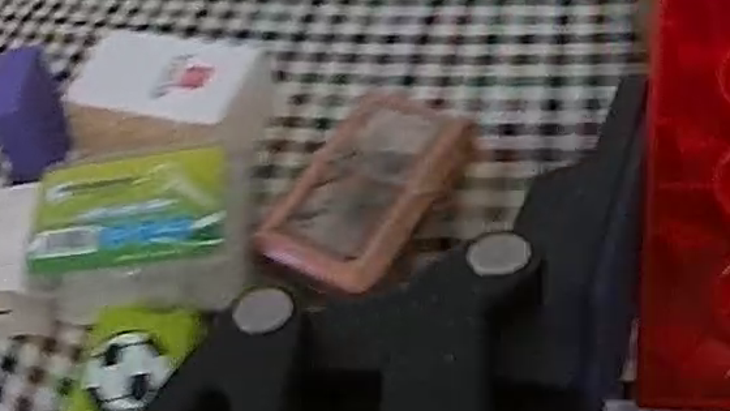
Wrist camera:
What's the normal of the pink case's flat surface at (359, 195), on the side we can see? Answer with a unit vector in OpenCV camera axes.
(-0.22, -0.63, -0.74)
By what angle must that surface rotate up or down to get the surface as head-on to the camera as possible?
turn it 41° down
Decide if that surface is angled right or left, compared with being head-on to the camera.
left
